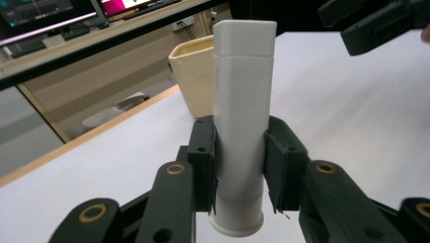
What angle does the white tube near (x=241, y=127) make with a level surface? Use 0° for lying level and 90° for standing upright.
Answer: 66 deg
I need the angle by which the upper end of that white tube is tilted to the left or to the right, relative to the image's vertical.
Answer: 1 deg to the right
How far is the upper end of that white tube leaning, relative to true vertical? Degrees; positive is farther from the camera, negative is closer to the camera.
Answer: 18
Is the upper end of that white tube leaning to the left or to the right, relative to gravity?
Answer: To the right
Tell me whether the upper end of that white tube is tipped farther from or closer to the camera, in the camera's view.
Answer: Closer to the camera
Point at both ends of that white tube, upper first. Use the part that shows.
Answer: (x=243, y=20) and (x=238, y=237)
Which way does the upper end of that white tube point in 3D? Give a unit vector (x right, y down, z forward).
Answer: x=-0.01, y=-0.97, z=-0.25
